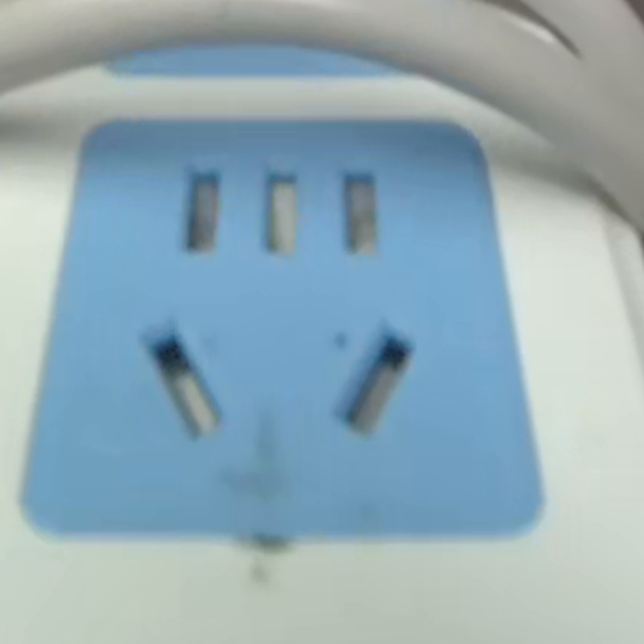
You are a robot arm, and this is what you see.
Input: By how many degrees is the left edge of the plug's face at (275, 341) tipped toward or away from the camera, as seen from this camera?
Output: 4 degrees toward.
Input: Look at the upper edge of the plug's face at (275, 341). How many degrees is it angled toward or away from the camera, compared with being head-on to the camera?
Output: 33 degrees away.
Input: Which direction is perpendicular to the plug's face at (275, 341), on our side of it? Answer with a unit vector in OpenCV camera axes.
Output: x=0.08, y=-0.56, z=-0.83
